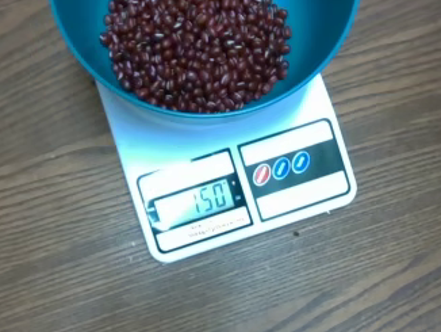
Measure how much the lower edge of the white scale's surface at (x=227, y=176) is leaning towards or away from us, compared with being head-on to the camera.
Towards us by 5 deg.

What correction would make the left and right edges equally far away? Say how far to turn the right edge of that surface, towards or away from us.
Turn it towards us by 6 deg.

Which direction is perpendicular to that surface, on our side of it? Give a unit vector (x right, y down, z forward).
[0.08, -0.11, -0.99]

